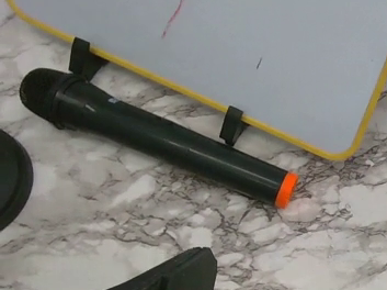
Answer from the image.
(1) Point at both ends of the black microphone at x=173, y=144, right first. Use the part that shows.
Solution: x=291, y=194 and x=22, y=81
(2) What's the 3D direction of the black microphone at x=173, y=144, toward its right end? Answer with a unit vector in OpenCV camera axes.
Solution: [0.89, 0.37, -0.28]
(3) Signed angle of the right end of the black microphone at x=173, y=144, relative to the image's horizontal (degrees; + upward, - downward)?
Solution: -23
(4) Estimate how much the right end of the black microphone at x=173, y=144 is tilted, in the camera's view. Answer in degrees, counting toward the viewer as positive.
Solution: 20
